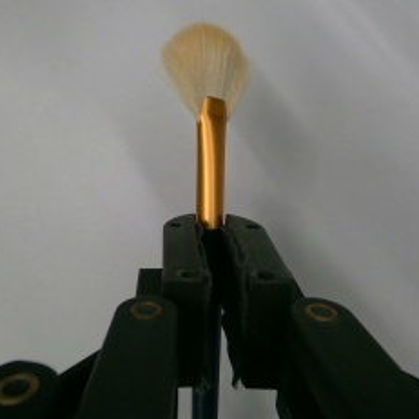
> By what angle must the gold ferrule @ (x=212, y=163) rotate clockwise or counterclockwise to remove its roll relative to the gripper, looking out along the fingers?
turn it 2° counterclockwise
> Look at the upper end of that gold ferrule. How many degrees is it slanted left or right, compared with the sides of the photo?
2° right
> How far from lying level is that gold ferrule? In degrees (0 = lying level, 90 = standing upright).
13°
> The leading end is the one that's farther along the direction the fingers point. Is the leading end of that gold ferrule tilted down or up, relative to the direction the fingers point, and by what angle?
73° up
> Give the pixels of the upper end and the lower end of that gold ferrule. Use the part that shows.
(x=214, y=97) and (x=210, y=227)
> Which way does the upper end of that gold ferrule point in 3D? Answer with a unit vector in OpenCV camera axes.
(0.03, -1.00, 0.00)
